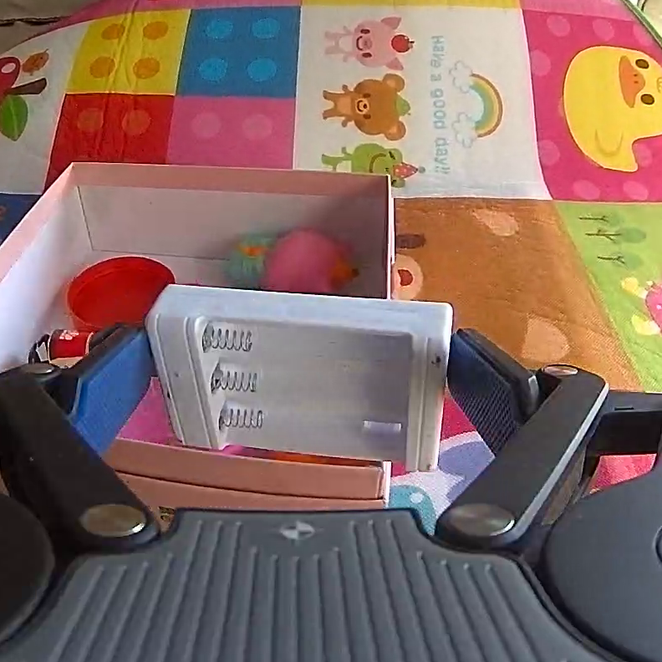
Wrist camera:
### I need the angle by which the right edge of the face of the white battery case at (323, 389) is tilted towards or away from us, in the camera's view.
Towards by 8°

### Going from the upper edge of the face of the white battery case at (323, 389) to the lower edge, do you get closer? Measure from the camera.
Nope

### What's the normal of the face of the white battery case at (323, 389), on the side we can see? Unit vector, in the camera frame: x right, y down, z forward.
(-0.10, 0.40, -0.91)

